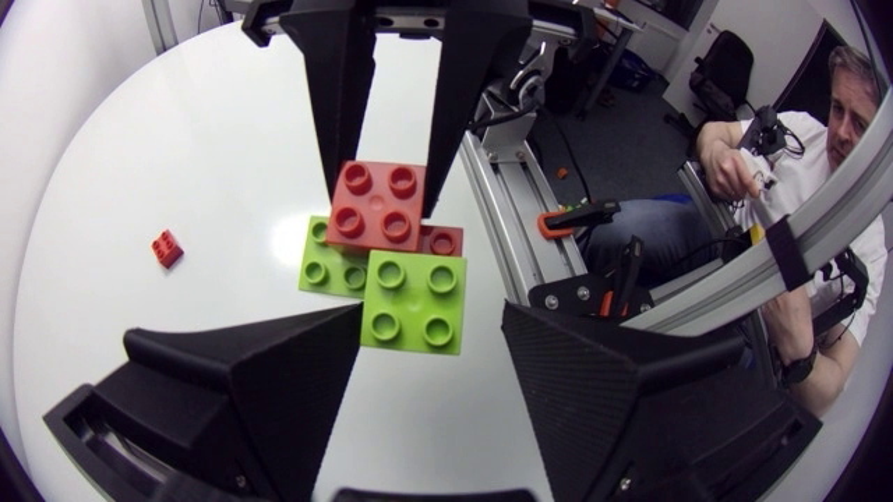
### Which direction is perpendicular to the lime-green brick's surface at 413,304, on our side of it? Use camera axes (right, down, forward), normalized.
x=0.00, y=-0.17, z=-0.99

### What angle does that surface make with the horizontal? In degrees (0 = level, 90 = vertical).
20°

